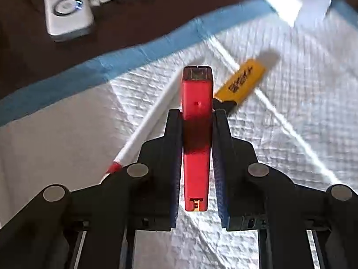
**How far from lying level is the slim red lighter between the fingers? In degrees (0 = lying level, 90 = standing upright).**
53°

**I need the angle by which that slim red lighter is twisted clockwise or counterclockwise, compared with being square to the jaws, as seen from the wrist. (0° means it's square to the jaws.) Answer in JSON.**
{"direction": "counterclockwise", "degrees": 2}

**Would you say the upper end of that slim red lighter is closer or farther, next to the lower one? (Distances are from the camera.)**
Closer

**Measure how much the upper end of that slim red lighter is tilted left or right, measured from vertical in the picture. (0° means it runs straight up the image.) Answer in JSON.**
{"direction": "left", "degrees": 1}

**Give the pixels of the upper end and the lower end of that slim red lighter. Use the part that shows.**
<194, 66> and <198, 211>

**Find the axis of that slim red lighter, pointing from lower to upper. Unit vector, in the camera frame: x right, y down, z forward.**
[-0.04, -0.89, -0.45]

